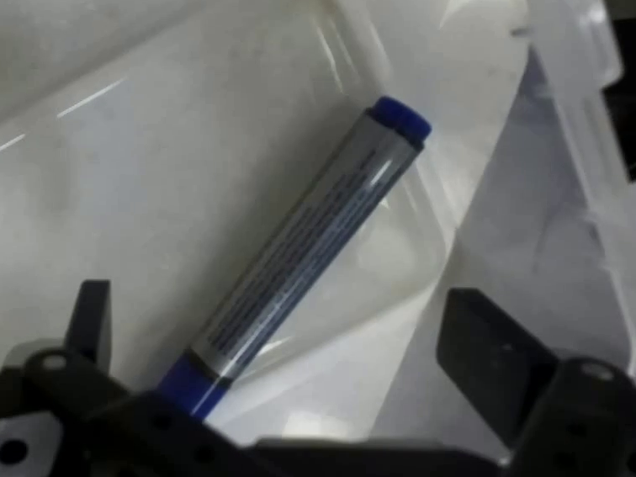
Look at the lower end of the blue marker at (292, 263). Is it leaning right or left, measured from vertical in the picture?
left

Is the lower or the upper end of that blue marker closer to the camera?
upper

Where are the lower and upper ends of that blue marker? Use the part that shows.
(179, 408) and (412, 110)

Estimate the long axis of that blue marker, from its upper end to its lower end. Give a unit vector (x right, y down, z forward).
x=-0.60, y=0.78, z=0.18

